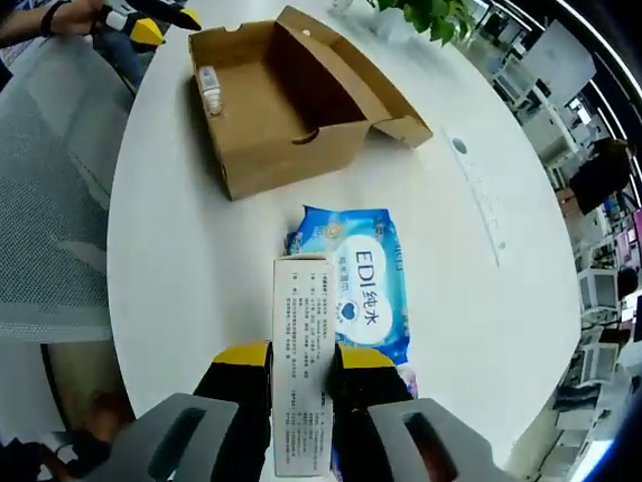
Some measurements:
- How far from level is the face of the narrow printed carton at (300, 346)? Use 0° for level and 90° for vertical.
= 7 degrees.
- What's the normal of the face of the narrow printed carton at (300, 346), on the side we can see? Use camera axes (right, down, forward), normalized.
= x=0.13, y=-0.32, z=-0.94
